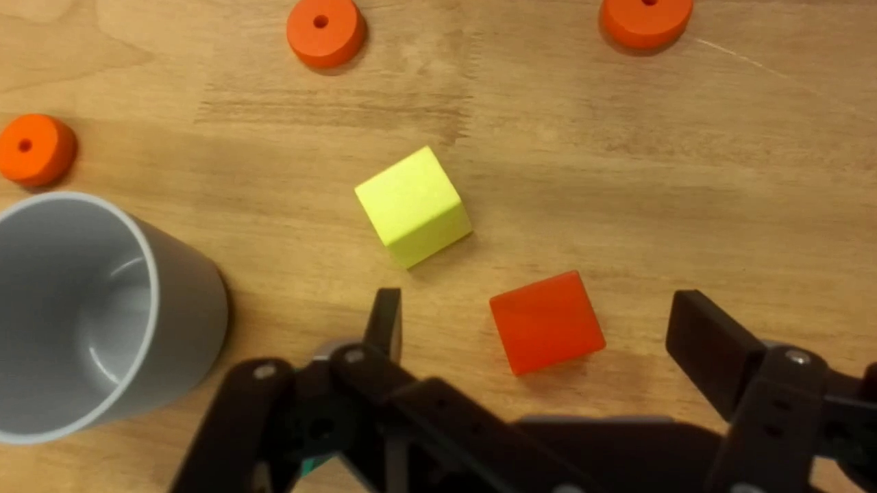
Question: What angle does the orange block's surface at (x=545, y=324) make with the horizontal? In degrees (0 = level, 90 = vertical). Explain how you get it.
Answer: Normal (right, down, forward): x=-0.18, y=-0.19, z=-0.96
Up: x=-0.15, y=-0.21, z=-0.97
Result: 2 degrees

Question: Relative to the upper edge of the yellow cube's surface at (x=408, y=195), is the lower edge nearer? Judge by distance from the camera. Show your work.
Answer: Normal (right, down, forward): x=-0.15, y=-0.23, z=-0.96
Result: yes

